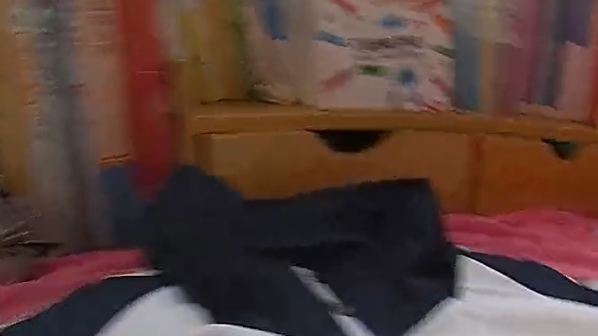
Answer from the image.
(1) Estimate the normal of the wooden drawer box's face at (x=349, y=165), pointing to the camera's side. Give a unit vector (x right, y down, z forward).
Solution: x=0.51, y=0.12, z=-0.85
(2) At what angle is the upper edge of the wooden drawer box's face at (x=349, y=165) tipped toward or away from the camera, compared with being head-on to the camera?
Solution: Toward by 8 degrees.
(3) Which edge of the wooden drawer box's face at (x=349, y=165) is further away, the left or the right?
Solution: Right.
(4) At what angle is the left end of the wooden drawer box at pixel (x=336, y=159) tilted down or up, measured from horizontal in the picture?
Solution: Down by 4 degrees.
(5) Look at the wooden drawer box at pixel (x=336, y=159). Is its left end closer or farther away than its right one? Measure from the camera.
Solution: Closer.
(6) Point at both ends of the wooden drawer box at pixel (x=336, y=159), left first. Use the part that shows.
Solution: (x=198, y=172) and (x=473, y=154)
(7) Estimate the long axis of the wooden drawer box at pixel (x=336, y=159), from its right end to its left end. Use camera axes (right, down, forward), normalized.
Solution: x=-0.86, y=0.10, z=-0.50
